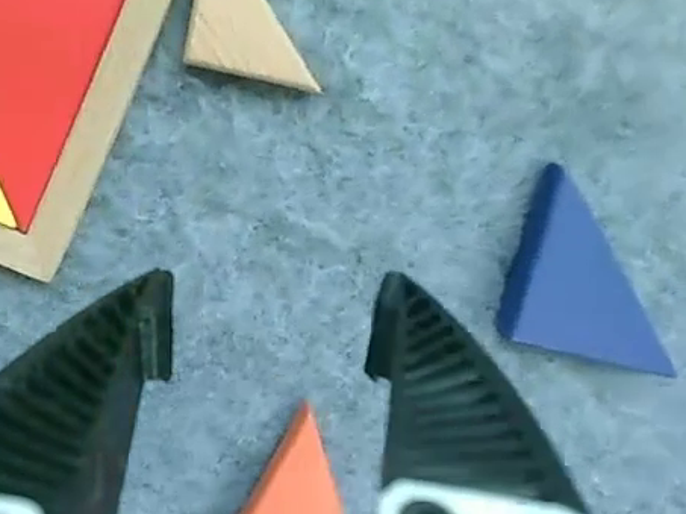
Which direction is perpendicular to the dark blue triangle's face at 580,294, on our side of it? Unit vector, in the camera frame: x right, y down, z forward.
[0.18, 0.24, -0.95]
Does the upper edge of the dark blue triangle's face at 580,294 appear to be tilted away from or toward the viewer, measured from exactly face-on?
toward
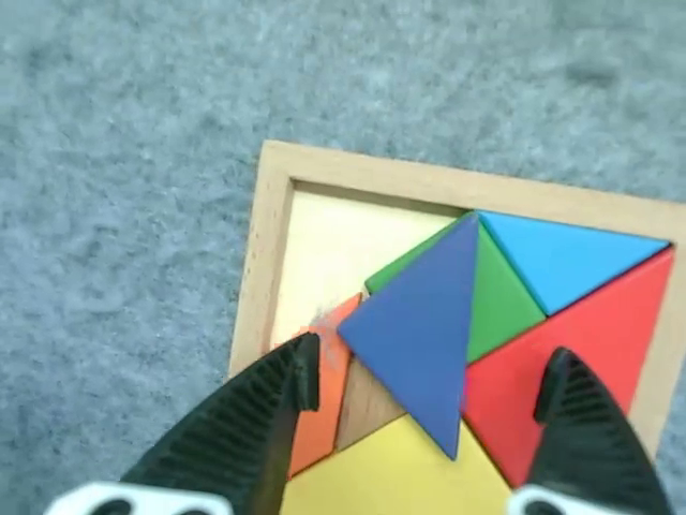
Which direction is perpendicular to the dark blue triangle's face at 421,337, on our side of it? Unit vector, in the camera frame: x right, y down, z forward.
[-0.18, 0.08, -0.98]
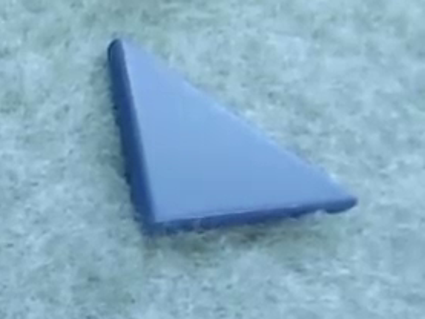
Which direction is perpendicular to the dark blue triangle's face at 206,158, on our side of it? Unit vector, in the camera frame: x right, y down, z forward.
[0.35, -0.36, -0.86]
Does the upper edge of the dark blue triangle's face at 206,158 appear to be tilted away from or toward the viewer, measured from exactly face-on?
away
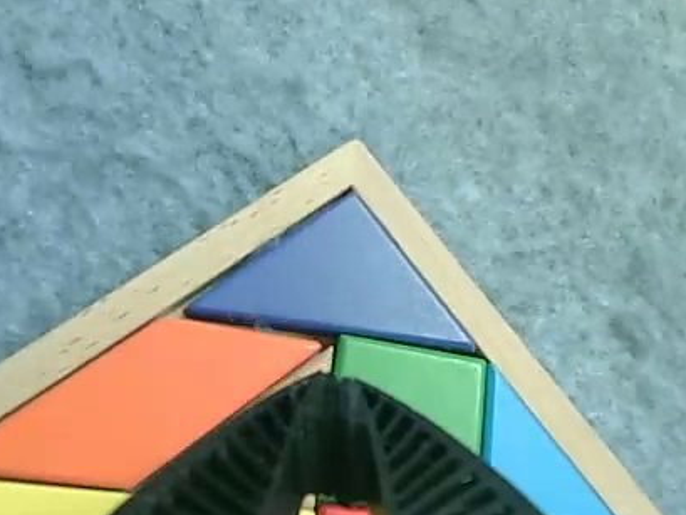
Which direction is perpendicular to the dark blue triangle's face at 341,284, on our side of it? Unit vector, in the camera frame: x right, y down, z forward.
[0.22, -0.32, -0.92]
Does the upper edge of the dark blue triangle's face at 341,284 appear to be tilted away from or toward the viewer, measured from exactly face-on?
away
